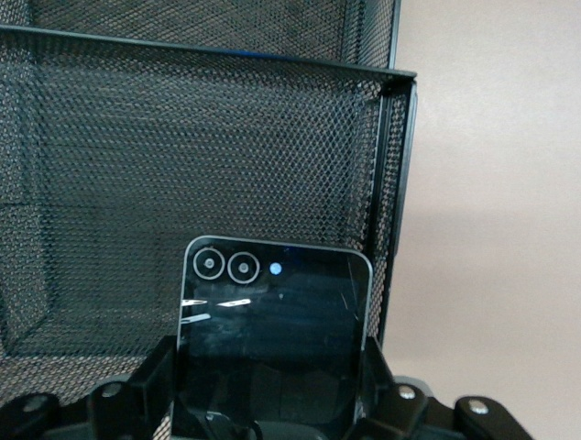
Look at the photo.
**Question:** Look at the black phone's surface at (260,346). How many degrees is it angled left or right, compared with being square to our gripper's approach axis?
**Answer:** 3 degrees right.

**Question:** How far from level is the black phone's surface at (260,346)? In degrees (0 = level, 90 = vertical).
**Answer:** 11 degrees.

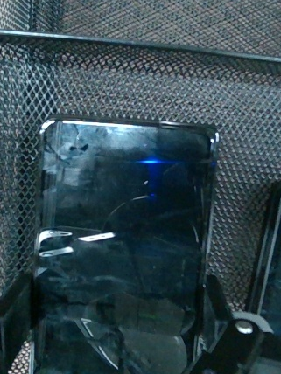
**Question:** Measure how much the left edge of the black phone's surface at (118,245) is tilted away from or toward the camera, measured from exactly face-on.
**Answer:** 6 degrees away.

